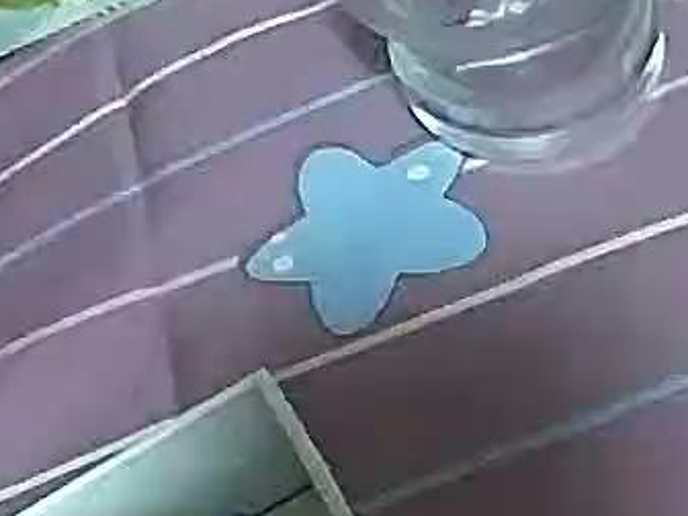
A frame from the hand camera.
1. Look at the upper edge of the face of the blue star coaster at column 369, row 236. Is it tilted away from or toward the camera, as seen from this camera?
away from the camera
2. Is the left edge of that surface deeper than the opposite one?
yep
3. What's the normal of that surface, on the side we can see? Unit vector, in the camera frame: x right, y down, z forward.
(-0.34, -0.63, -0.70)
